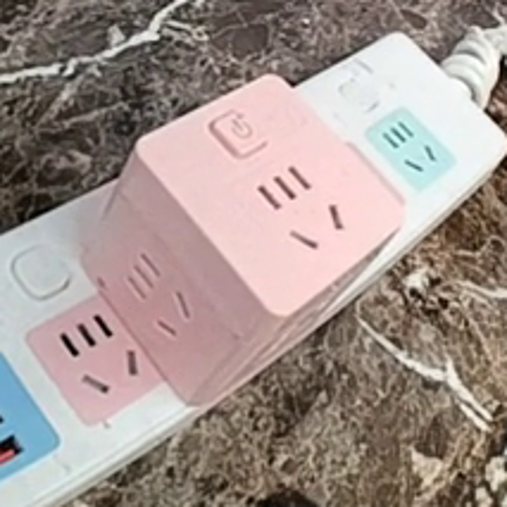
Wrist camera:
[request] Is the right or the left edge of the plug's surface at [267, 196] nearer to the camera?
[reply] The left edge
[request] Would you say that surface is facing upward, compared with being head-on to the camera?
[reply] Yes
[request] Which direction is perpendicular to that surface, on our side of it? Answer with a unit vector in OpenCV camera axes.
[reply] [0.37, -0.51, -0.78]
